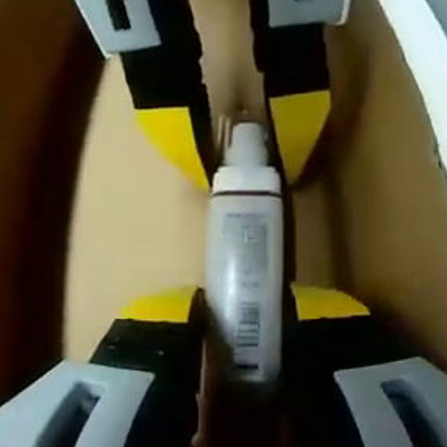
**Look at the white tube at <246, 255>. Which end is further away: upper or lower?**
The upper end

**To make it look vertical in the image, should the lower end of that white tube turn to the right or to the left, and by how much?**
Turn it to the left by 2 degrees

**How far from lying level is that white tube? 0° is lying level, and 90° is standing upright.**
5 degrees

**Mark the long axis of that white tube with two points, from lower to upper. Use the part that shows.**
<250, 386> and <242, 122>

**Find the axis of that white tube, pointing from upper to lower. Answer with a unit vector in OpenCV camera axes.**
[0.00, 0.94, -0.35]

